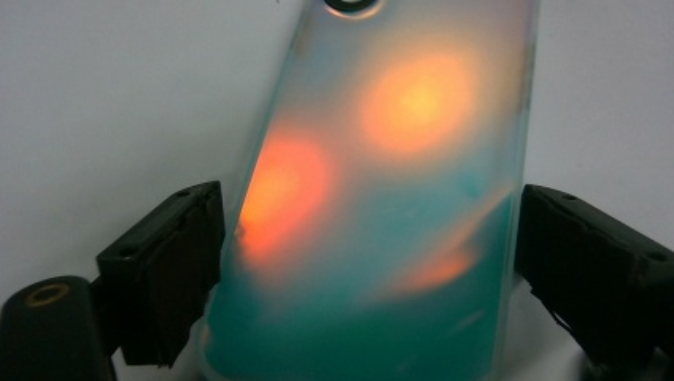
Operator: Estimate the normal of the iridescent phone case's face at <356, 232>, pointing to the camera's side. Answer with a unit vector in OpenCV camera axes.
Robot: x=-0.09, y=-0.27, z=-0.96
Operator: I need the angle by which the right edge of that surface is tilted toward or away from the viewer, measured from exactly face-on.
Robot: Toward by 2°.
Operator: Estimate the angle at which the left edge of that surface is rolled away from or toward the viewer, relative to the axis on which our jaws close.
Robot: Away by 5°.
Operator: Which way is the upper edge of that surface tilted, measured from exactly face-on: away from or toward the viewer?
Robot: Away.
